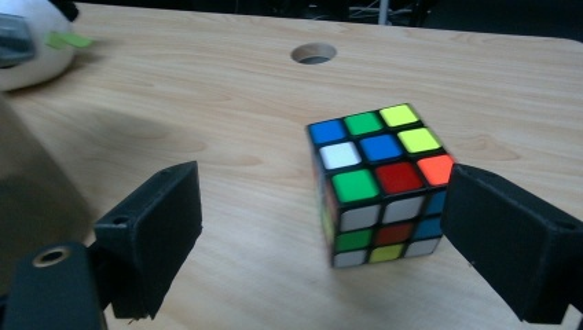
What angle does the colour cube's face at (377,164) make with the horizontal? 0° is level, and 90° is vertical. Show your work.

Normal (right, down, forward): x=-0.11, y=-0.67, z=-0.73
Up: x=-0.10, y=-0.68, z=-0.72
Result: 1 degree

